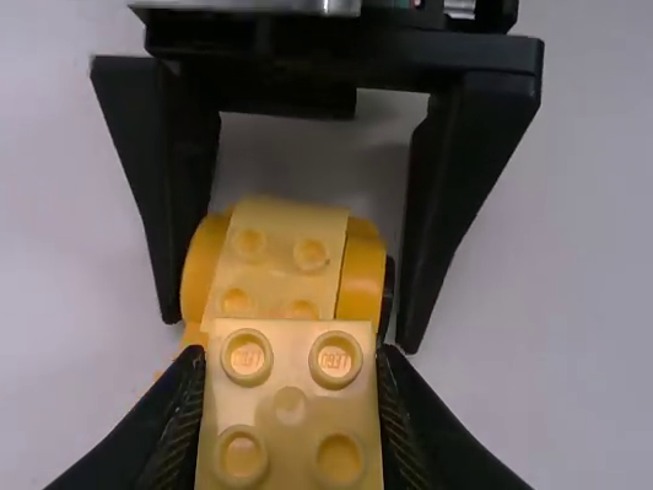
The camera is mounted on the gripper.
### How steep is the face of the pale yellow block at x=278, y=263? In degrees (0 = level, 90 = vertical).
3 deg

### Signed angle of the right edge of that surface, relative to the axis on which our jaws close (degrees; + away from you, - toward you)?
0

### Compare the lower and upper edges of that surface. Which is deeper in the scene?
Upper

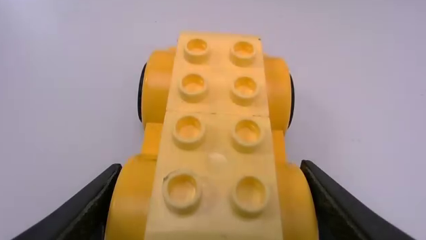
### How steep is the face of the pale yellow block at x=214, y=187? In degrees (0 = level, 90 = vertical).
2 deg

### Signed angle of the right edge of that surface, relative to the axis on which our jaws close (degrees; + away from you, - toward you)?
4

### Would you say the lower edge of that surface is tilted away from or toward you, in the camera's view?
Toward

